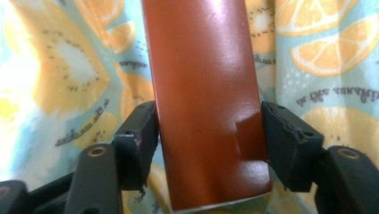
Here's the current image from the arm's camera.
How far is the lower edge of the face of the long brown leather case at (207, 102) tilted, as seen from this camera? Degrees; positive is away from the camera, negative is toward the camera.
-4
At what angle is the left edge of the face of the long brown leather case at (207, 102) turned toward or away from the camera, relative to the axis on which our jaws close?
0°
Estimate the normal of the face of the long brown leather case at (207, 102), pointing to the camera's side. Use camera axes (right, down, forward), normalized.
x=0.01, y=-0.04, z=-1.00
